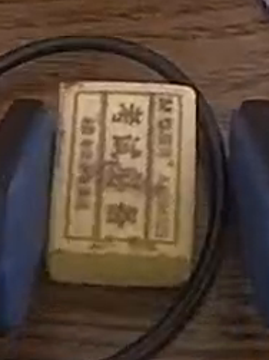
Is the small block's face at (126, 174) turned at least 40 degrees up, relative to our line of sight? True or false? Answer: false
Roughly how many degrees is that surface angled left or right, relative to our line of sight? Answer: 3 degrees left
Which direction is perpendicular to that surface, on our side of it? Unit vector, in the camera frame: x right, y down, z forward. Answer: (-0.04, -0.45, -0.89)
